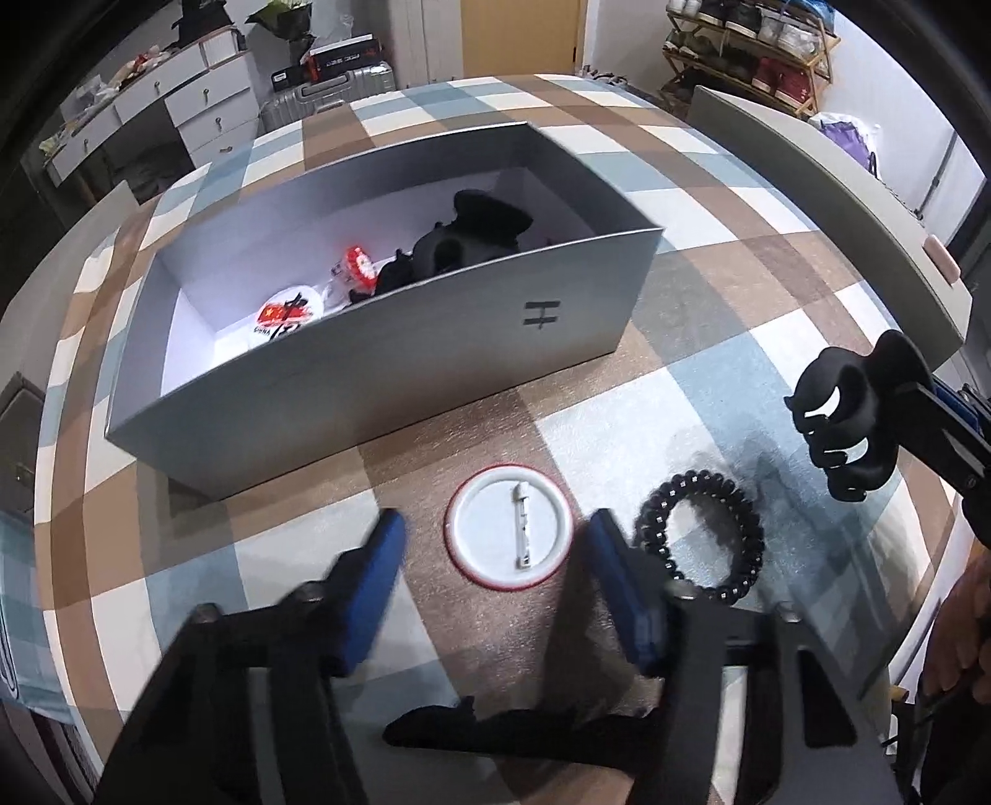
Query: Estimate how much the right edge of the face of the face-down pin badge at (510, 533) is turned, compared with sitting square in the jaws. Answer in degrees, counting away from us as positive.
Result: 0
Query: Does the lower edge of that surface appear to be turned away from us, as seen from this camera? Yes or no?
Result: No
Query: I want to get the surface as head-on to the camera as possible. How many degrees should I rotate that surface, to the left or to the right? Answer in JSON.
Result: {"turn": "left", "degrees": 3}
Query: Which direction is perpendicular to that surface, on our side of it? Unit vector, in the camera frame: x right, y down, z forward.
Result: x=0.01, y=-0.48, z=-0.88
